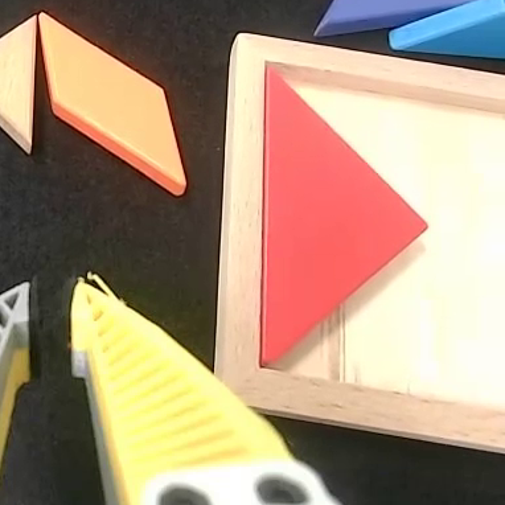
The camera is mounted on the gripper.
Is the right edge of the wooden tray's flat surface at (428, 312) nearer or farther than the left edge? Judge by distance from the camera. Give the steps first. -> Normal (right, down, forward): x=0.39, y=-0.30, z=-0.87
Result: Farther
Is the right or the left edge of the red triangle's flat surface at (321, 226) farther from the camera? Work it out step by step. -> Normal (right, down, forward): x=0.31, y=-0.32, z=-0.90
Result: Right
